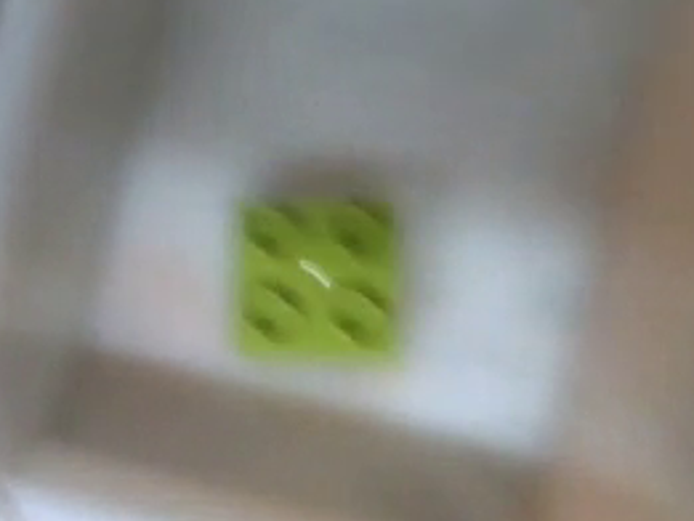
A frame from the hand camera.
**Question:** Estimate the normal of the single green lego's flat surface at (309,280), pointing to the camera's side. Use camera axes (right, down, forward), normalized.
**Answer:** [0.05, -0.10, -0.99]

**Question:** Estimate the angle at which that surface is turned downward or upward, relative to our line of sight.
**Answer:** Upward by 5°

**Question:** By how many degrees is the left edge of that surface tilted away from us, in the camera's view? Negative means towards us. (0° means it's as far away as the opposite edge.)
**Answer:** -1

